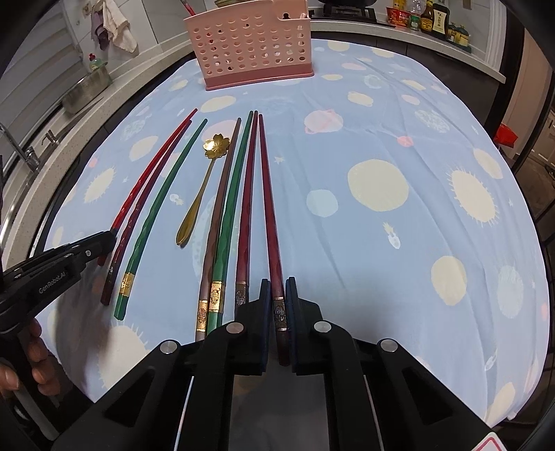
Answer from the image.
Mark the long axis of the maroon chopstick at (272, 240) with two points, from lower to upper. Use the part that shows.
(285, 365) and (260, 114)
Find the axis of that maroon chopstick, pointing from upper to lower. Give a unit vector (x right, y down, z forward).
x=0.10, y=0.84, z=-0.53
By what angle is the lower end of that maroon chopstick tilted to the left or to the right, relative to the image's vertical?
right by 6°
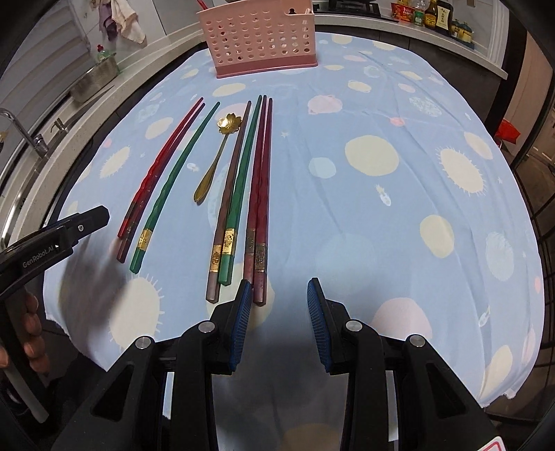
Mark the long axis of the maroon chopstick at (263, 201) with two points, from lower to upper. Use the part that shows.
(259, 306) and (270, 97)
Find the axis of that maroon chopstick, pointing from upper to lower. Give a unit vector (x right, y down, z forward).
x=-0.01, y=0.87, z=-0.49
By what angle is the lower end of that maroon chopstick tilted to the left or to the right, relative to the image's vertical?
left by 3°
